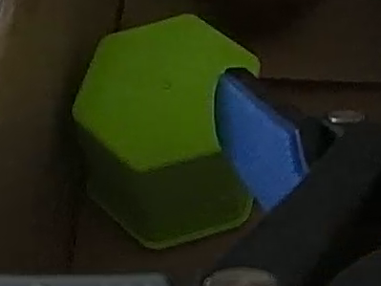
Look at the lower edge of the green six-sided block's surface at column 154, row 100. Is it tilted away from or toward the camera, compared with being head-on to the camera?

toward

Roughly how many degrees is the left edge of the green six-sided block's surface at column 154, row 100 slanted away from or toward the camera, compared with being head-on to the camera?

away by 5 degrees

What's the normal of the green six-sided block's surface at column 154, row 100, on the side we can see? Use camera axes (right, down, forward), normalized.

(-0.03, -0.46, -0.89)

